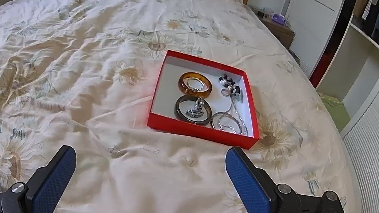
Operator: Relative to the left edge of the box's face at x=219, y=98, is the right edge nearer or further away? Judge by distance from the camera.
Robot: further away
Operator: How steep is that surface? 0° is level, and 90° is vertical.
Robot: 4°
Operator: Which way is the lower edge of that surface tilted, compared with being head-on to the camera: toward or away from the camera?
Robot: toward the camera
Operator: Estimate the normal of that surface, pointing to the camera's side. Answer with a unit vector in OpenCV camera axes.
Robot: (0.28, -0.64, -0.71)
